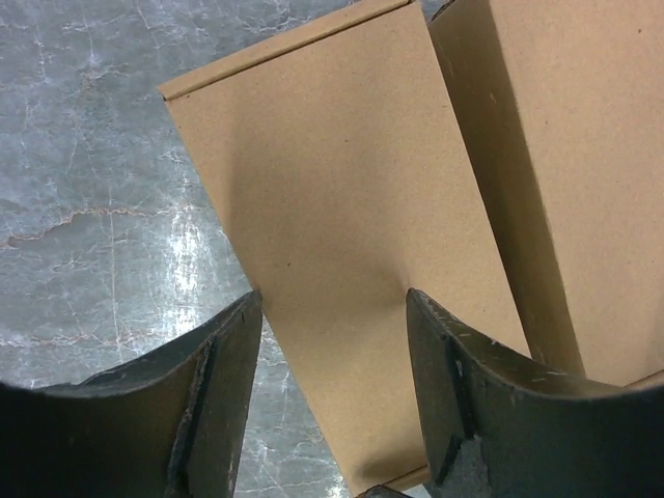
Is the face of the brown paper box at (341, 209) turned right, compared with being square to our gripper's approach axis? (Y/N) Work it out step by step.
Normal (right, down, forward): [0.10, 0.21, -0.97]
Fingers: [0.00, -0.76, 0.65]
Result: Y
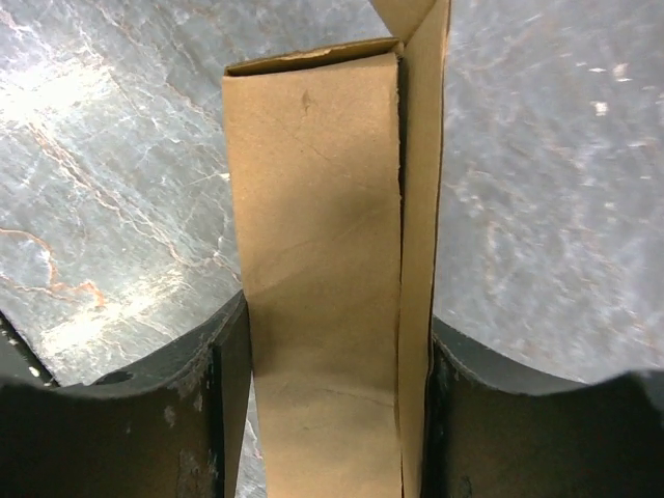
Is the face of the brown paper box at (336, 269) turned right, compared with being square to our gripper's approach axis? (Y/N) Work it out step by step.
Normal (right, down, forward): [-0.14, 0.29, -0.95]
Fingers: [-0.02, -0.77, 0.64]
Result: N
